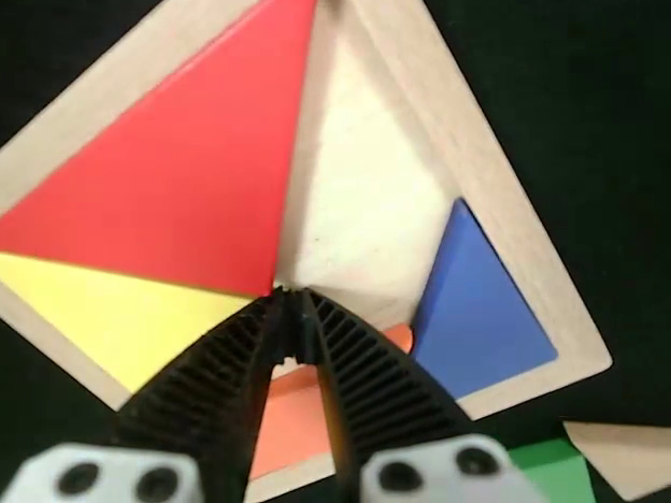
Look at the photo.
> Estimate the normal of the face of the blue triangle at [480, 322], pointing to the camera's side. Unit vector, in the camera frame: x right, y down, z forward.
[-0.05, 0.51, -0.86]
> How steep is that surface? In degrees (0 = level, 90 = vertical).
1°.
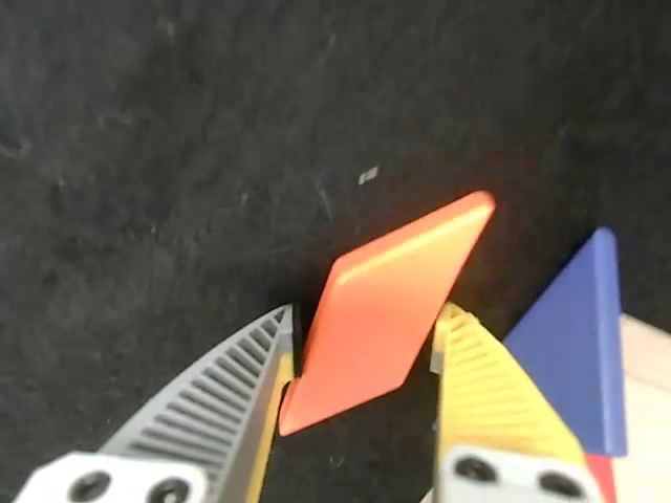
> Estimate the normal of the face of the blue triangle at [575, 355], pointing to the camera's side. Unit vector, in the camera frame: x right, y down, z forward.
[-0.94, -0.20, -0.29]
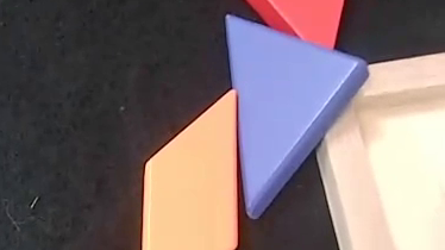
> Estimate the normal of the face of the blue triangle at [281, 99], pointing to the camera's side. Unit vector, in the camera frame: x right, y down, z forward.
[-0.46, -0.41, -0.78]
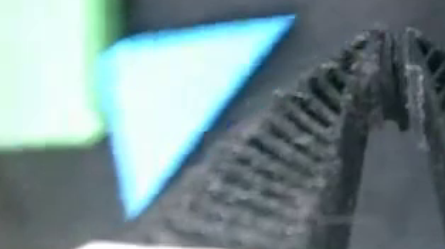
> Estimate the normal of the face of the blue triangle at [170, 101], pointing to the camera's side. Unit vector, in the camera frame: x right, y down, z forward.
[-0.27, 0.34, -0.90]
